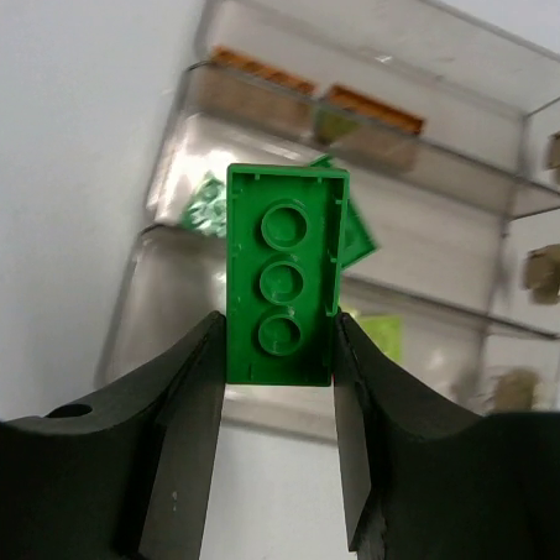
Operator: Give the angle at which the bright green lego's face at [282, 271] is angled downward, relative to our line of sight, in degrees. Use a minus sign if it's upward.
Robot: 16
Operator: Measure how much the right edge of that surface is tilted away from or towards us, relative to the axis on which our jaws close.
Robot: 1° away
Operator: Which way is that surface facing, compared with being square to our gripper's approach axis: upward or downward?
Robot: up
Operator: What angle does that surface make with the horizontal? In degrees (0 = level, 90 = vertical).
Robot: 23°
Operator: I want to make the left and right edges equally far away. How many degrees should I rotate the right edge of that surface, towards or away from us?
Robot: turn it 1° away from us
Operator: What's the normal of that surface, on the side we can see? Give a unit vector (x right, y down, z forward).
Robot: [-0.02, 0.29, -0.96]
